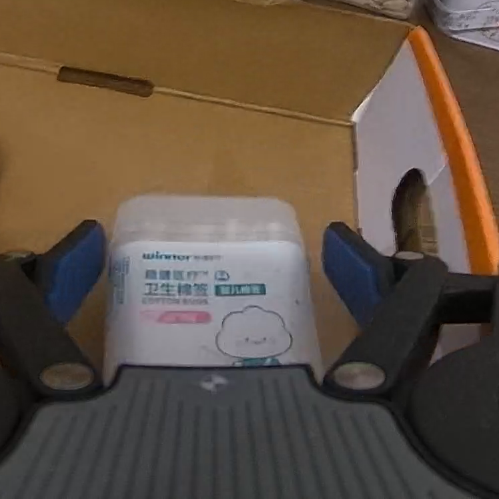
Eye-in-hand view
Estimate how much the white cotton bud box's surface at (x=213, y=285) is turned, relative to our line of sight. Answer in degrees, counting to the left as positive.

-7

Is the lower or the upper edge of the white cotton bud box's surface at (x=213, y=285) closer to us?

the lower edge

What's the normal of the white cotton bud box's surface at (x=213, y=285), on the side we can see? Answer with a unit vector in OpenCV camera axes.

(0.16, -0.53, -0.83)

